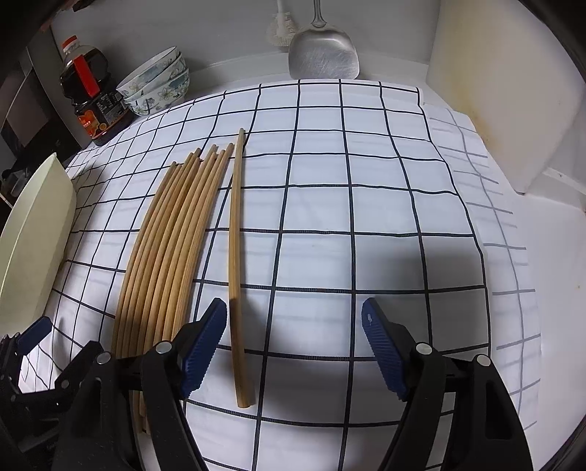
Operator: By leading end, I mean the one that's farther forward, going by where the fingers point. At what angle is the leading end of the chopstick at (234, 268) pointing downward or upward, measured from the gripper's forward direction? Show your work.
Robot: Ends: upper (241, 128); lower (243, 407)
Axis, lower to upper (right, down, forward): [-0.11, -0.86, 0.50]
Fingers: [0.00, -0.19, 0.98]
Result: upward by 48°
